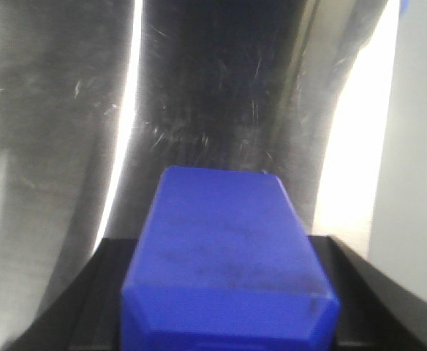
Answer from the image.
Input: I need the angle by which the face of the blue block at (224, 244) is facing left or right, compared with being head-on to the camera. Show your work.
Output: Normal (right, down, forward): x=0.04, y=-0.92, z=-0.40
Result: 5° right
